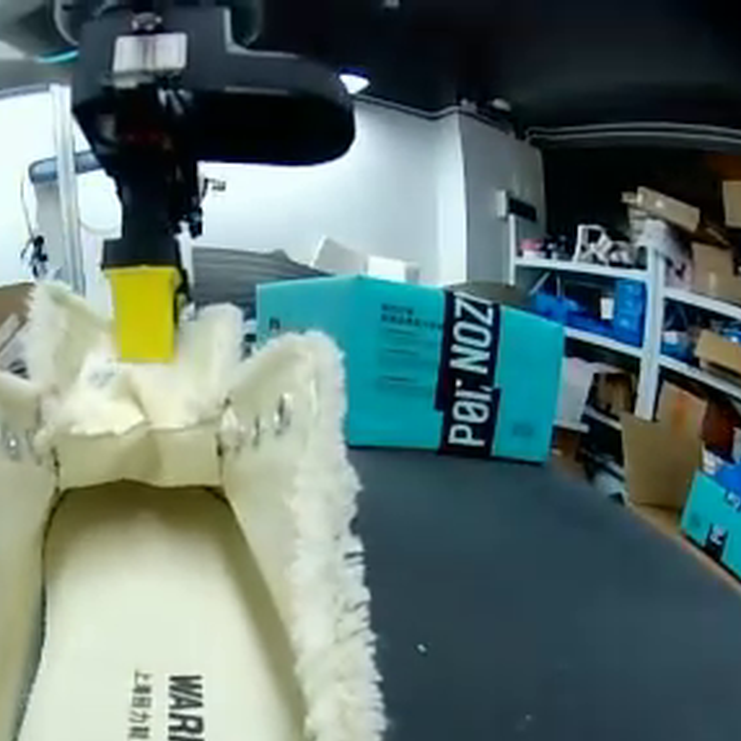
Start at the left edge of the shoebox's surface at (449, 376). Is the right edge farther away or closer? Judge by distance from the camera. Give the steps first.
Normal (right, down, forward): [0.41, 0.14, -0.90]
Result: farther away

